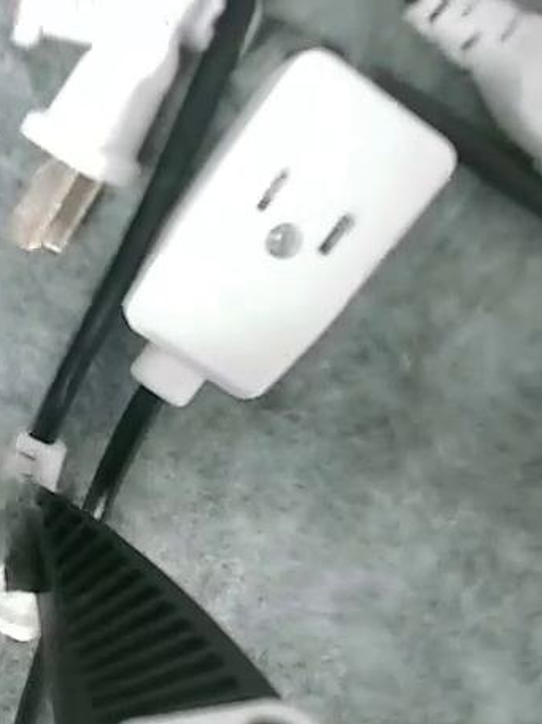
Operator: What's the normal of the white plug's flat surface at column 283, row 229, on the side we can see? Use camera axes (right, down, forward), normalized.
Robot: [0.23, 0.25, -0.94]
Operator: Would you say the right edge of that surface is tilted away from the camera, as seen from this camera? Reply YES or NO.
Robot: YES
